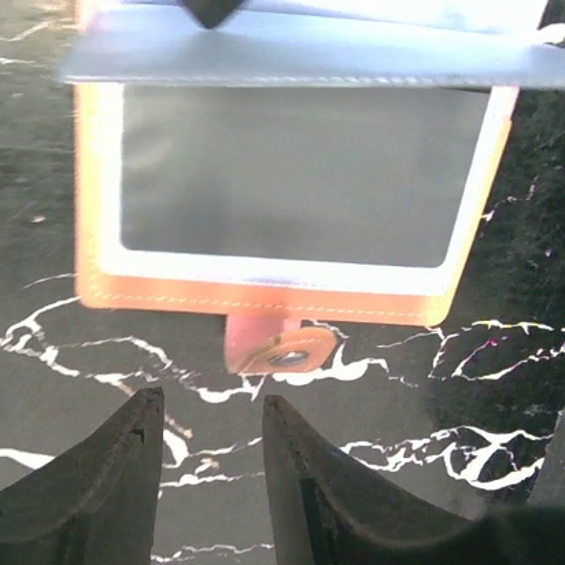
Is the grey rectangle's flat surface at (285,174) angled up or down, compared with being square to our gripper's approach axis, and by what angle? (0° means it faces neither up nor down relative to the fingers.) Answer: 17 deg up.
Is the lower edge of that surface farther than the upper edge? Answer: Yes.
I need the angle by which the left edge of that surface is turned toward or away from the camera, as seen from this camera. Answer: 7 deg toward.
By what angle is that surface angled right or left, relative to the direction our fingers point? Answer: 1 deg right.
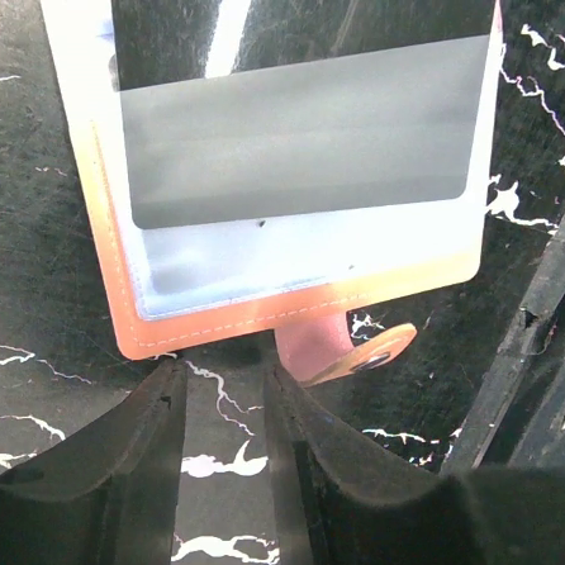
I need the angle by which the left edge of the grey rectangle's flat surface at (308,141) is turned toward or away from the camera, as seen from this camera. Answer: 23 deg toward.
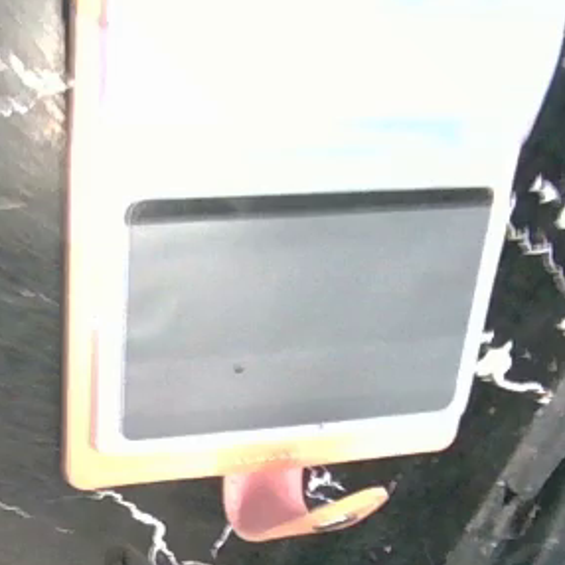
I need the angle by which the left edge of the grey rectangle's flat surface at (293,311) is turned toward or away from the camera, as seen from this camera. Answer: 30 deg toward.
